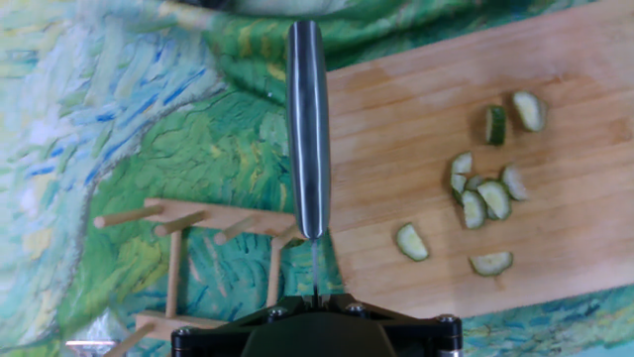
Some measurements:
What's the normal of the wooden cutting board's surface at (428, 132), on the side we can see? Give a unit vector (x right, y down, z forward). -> (-0.16, 0.06, -0.99)
